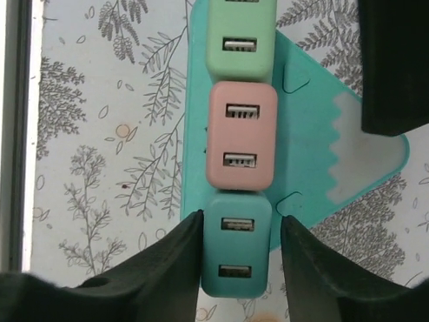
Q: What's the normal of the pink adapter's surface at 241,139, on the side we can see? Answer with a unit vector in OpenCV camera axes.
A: [-0.07, 0.01, -1.00]
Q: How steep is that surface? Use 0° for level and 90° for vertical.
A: 11 degrees.
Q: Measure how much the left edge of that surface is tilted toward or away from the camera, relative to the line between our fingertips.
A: 1 degree toward.
